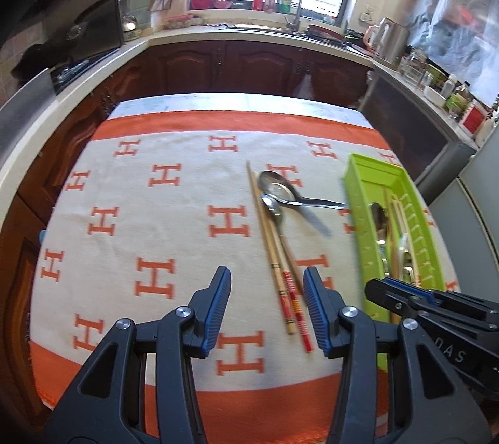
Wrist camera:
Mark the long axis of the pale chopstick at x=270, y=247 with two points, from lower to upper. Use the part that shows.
x=293, y=333 and x=247, y=160
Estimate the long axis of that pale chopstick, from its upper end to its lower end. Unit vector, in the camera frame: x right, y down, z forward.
(0.19, 0.85, -0.50)
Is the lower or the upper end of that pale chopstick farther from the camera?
Upper
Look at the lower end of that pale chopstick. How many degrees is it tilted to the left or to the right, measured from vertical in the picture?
Right by 15°
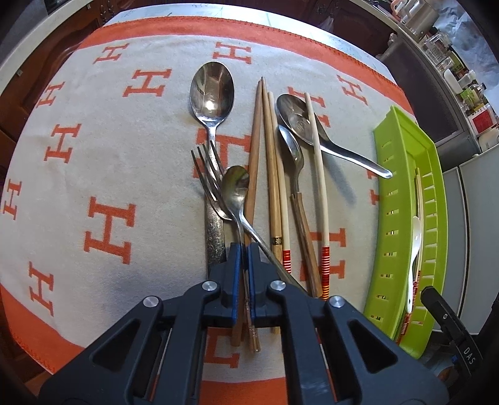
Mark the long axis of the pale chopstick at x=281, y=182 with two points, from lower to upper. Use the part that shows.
x=287, y=274 and x=270, y=91
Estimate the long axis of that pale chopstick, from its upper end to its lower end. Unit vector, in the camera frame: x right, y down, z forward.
(0.04, 0.98, -0.21)
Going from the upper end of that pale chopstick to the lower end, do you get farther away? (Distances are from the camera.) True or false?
False
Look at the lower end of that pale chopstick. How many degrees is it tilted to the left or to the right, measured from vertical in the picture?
Right by 5°
